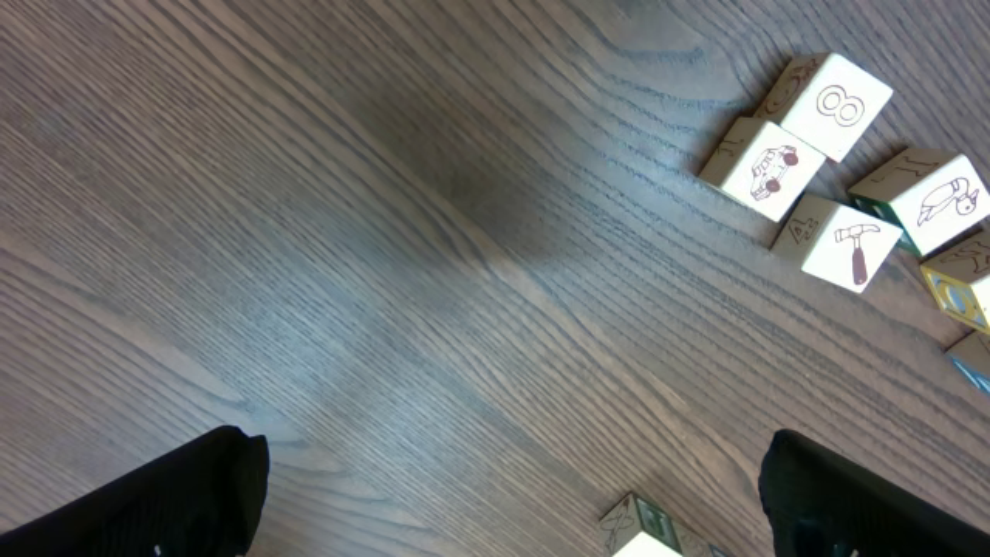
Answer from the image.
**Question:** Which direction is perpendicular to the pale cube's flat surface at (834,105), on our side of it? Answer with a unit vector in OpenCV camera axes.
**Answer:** x=-0.04, y=0.30, z=-0.95

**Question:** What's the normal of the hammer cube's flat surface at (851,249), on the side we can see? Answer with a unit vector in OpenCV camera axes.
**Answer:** x=-0.07, y=0.33, z=-0.94

